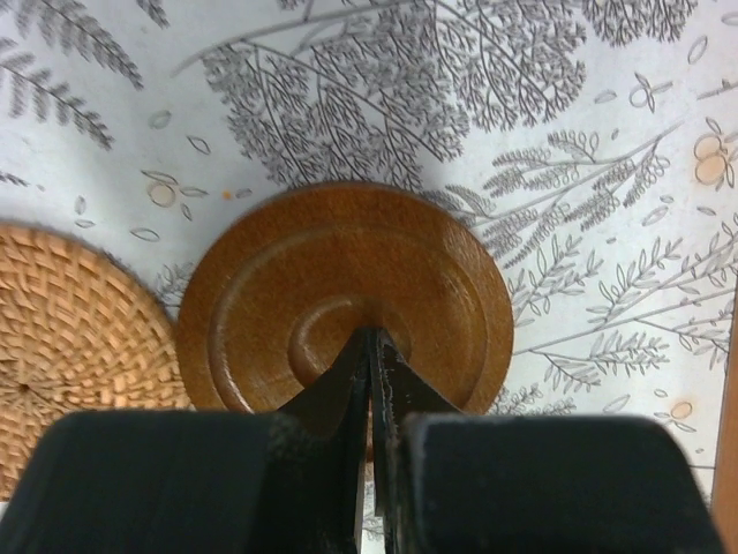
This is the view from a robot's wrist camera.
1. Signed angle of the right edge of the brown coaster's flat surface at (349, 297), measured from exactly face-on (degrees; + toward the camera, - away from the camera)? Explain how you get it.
Normal (right, down, forward): x=0.10, y=0.31, z=-0.94
Result: -4
